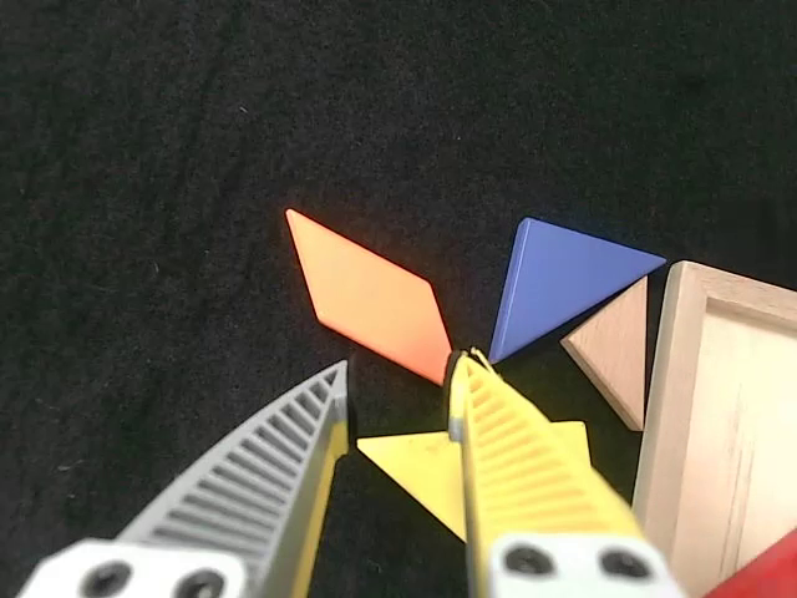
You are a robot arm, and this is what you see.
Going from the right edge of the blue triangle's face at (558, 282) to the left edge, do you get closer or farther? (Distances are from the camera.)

closer

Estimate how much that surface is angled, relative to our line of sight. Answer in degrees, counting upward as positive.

12

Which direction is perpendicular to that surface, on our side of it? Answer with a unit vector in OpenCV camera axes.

[0.14, -0.16, -0.98]

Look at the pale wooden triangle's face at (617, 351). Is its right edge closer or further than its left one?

further

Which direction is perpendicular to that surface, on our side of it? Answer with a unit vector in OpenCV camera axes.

[0.15, -0.17, -0.97]

